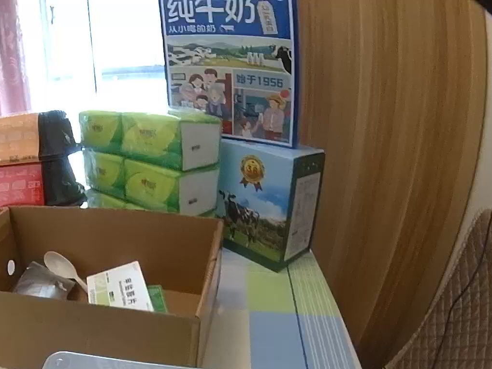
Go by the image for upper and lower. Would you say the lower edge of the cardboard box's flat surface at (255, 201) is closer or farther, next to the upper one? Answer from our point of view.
farther
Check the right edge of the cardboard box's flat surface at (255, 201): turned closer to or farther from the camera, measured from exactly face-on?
closer to the camera
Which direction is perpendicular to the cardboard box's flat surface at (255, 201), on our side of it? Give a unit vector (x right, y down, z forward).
[-0.55, 0.20, -0.81]
